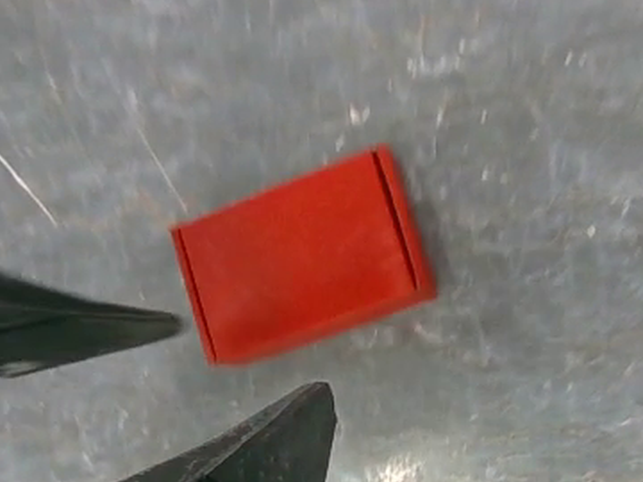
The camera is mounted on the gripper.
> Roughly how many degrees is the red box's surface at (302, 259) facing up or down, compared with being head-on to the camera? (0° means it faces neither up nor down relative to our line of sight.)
Up by 6 degrees
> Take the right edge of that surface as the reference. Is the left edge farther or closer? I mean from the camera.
Farther
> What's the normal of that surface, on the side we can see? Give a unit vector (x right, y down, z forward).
[-0.42, -0.12, -0.90]
